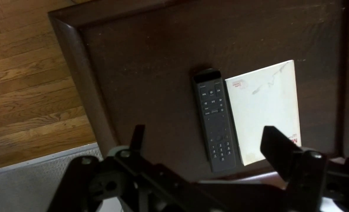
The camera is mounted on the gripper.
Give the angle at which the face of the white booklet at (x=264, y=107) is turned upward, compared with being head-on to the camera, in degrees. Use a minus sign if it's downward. -20
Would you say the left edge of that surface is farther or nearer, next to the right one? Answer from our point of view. nearer
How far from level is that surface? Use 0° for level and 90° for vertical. 2°
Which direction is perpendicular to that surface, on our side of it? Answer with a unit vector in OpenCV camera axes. [0.09, 0.31, -0.95]
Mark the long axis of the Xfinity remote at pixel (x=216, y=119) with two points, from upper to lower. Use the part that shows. (x=207, y=69) and (x=225, y=170)
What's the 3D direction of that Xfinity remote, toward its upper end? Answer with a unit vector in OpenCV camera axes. [-0.22, -0.92, -0.32]
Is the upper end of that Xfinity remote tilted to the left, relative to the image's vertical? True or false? true
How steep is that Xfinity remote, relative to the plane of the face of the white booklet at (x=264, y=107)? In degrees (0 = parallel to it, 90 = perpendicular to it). 0°
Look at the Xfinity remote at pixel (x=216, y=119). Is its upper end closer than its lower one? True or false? true
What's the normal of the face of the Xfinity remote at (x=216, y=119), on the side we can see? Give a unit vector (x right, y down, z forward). [0.07, 0.32, -0.95]
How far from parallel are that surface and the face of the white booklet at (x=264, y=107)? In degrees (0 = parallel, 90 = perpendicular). 1°
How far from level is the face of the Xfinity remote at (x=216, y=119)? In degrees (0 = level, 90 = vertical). 2°
